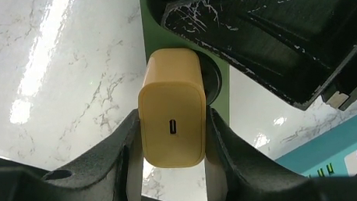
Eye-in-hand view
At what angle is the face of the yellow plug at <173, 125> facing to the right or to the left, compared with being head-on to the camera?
to the left by 3 deg
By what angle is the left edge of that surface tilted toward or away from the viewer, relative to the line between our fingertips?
away from the viewer by 2 deg
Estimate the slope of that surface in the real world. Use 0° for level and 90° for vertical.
15 deg
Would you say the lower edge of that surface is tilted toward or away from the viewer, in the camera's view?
away from the viewer
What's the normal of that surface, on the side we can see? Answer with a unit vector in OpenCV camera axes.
[-0.03, 0.42, -0.91]
